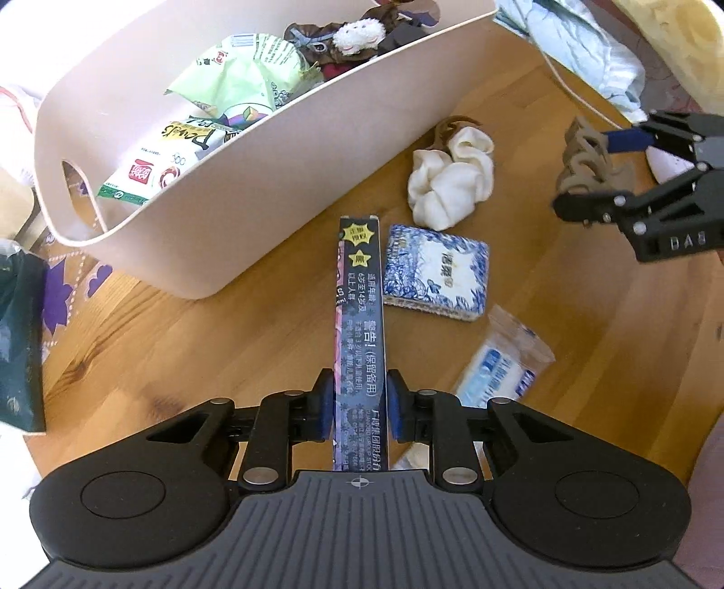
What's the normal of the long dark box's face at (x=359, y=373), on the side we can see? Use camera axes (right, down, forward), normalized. x=0.03, y=-0.52, z=-0.86
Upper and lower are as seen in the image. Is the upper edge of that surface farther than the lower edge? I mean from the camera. Yes
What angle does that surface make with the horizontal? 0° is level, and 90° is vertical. 15 degrees
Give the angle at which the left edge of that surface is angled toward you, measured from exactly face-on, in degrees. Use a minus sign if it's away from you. 1
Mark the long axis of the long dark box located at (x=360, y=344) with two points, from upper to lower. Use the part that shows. (x=357, y=216) and (x=363, y=471)
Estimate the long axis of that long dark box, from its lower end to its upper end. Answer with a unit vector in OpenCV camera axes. x=-0.02, y=-0.86, z=0.51
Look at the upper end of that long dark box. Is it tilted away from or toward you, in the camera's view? Away from me
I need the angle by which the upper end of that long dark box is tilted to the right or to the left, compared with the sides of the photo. 1 degree to the left
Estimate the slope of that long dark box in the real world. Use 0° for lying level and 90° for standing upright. 15 degrees
